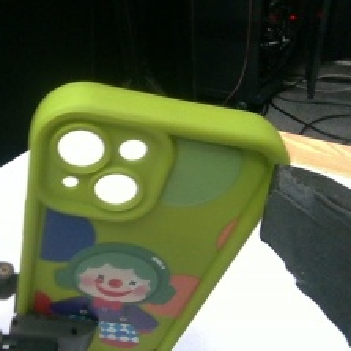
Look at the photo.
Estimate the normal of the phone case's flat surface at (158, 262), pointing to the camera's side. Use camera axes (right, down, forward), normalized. [0.10, 0.65, -0.76]
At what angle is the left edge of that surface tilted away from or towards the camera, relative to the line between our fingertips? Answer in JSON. {"direction": "away", "degrees": 6}
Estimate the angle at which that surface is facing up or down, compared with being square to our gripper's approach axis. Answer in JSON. {"direction": "down", "degrees": 20}
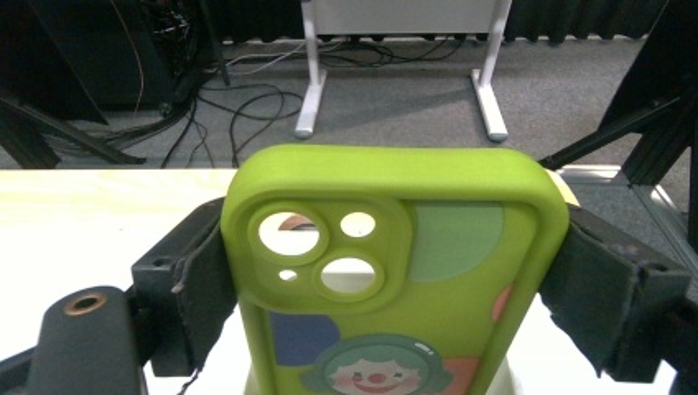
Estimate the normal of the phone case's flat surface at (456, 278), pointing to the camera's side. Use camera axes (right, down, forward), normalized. [0.02, 0.51, -0.86]
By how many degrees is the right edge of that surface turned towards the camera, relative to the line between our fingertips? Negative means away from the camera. -1
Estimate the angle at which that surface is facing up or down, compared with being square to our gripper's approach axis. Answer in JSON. {"direction": "down", "degrees": 13}
